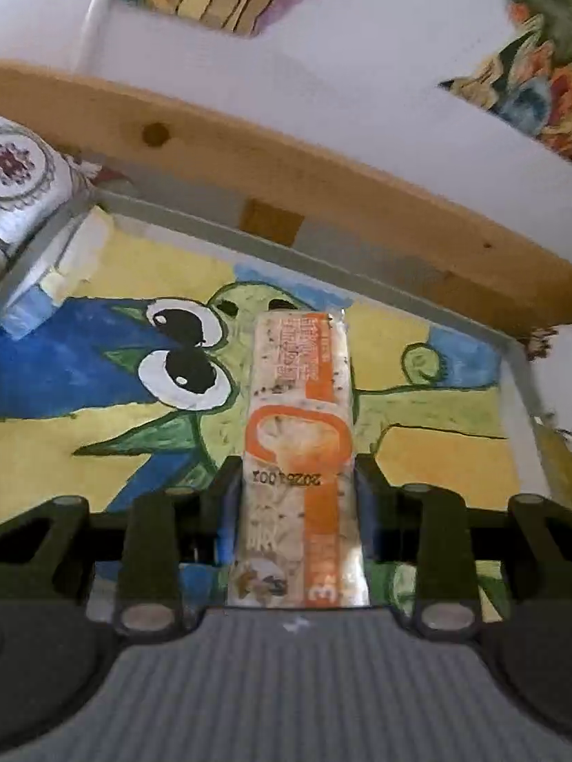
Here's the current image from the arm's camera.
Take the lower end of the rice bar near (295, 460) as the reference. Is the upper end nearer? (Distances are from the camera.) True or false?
false
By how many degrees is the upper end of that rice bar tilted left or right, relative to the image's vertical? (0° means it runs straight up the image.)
1 degree left
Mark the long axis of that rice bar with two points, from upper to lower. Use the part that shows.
(293, 310) and (298, 609)
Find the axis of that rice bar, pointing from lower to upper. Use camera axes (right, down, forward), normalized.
x=0.00, y=-0.81, z=0.58
